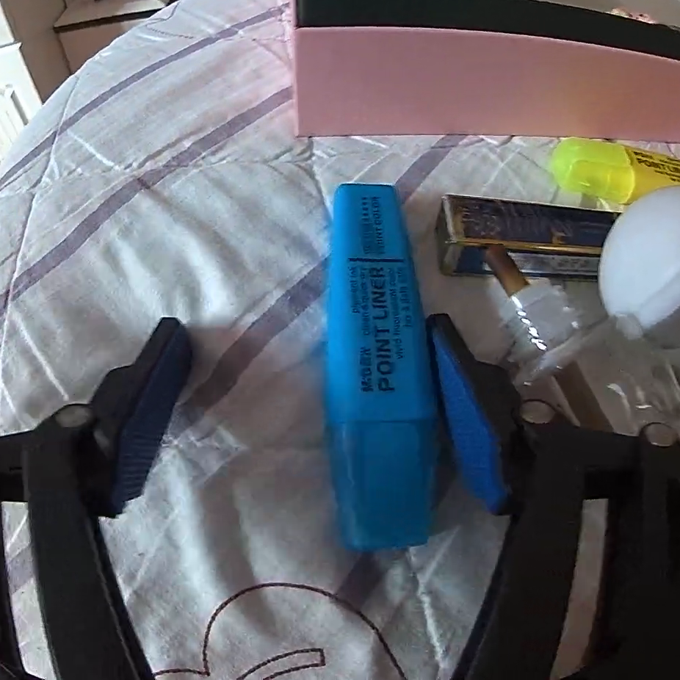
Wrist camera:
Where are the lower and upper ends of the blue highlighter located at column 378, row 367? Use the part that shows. column 390, row 550 and column 359, row 182
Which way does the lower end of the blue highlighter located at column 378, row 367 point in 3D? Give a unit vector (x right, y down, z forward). [0.05, 0.90, -0.43]
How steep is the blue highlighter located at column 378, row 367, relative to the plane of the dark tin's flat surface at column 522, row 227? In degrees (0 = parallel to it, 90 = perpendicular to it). 2 degrees
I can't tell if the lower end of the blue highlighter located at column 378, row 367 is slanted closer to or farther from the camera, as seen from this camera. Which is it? closer to the camera
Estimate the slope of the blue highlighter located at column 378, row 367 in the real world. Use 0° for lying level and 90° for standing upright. 1 degree
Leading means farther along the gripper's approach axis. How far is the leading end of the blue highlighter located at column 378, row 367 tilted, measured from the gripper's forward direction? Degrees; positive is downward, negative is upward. -33
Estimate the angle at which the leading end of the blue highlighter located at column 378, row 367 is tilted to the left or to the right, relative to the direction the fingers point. 0 degrees
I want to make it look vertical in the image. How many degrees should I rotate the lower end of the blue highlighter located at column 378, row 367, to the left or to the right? turn it to the left by 5 degrees
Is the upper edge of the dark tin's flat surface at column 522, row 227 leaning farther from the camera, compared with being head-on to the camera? yep
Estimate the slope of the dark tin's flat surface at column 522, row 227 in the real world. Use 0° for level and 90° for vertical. 1 degree
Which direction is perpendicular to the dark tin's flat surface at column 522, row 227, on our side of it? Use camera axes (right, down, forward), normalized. [0.07, -0.40, -0.91]
